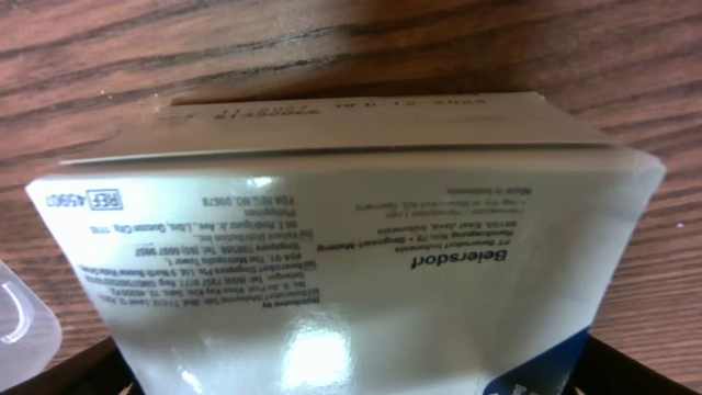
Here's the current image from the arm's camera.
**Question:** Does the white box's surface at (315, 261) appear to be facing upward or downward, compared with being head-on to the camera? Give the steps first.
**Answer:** Normal (right, down, forward): [0.03, 0.50, -0.87]
Result: down

